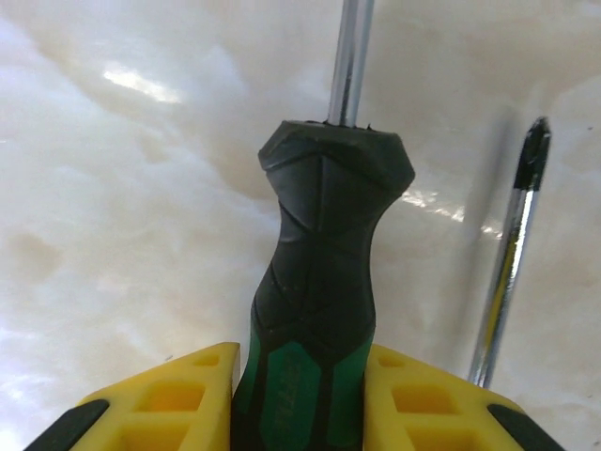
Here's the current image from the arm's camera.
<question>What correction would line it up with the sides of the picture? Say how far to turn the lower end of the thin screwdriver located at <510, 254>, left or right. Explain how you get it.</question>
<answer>Ends: lower <478, 385>; upper <542, 117>
Result: Turn it 13° right.</answer>
